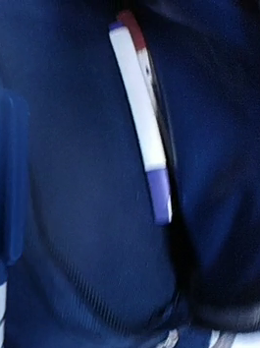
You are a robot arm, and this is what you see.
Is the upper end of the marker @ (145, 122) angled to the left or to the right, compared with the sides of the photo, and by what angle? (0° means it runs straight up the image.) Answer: 15 degrees left
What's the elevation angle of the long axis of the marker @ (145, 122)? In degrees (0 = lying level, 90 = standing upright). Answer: 9 degrees
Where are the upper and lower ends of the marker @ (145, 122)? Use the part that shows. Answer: (114, 23) and (166, 224)
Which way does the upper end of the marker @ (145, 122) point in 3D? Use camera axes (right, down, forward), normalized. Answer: (-0.19, -0.98, 0.06)
